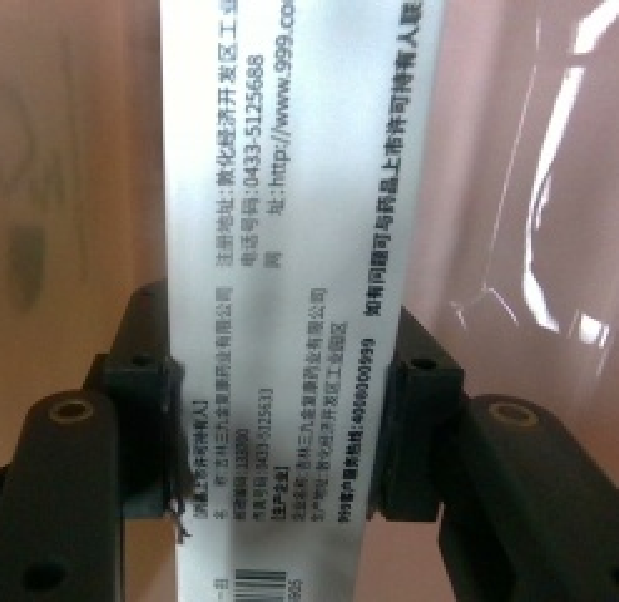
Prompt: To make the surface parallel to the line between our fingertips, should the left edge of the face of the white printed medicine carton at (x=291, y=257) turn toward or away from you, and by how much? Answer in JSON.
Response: {"turn": "toward", "degrees": 3}

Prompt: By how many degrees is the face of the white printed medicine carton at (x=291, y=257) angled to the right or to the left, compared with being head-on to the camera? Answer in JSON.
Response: {"direction": "right", "degrees": 6}

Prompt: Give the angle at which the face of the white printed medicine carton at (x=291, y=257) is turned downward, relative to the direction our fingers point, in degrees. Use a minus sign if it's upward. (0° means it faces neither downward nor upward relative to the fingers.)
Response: 5

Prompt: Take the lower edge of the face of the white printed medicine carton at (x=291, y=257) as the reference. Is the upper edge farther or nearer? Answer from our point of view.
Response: nearer

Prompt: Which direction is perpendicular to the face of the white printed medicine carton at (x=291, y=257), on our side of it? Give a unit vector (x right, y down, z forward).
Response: [0.13, 0.39, -0.91]

